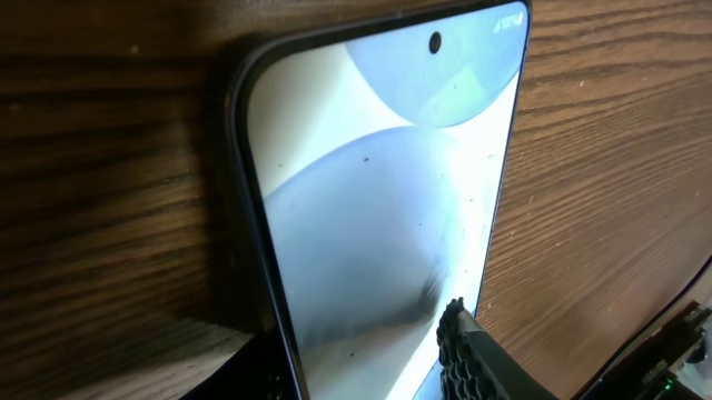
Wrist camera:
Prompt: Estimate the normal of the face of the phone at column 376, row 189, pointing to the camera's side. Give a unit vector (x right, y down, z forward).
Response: x=0.54, y=0.39, z=-0.74

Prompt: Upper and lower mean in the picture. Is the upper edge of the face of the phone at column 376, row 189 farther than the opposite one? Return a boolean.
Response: False

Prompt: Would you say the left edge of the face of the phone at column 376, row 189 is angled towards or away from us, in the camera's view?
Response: Towards us.

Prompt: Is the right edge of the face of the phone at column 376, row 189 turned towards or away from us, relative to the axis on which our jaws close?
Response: Away from us.

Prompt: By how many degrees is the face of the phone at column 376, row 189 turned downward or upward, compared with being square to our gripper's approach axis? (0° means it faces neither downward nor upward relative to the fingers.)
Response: Downward by 1 deg.

